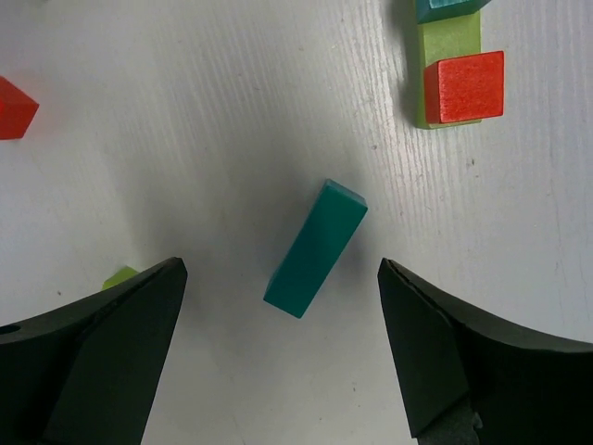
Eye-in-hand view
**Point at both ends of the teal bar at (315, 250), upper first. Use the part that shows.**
(348, 189) and (282, 310)

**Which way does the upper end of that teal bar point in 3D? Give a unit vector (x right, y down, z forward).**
[0.44, -0.85, -0.28]

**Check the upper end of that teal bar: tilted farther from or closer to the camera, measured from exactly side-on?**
closer

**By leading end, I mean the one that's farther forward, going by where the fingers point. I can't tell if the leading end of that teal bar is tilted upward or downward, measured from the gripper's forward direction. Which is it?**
up

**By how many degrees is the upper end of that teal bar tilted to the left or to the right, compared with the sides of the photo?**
29 degrees right

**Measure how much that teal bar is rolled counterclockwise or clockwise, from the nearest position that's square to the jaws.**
29 degrees CW

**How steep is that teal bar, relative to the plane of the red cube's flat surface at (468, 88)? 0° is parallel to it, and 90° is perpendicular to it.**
1 degree

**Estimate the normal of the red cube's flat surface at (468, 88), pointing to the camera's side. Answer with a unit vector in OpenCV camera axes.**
[-0.08, 0.26, -0.96]

